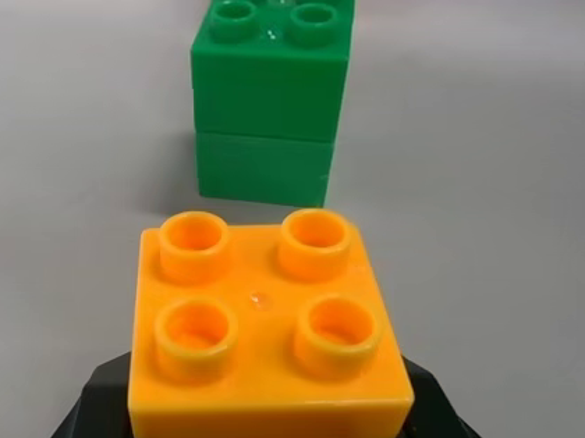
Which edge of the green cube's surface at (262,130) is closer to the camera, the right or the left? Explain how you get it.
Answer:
Normal (right, down, forward): x=-0.13, y=0.69, z=-0.72
Result: the right edge
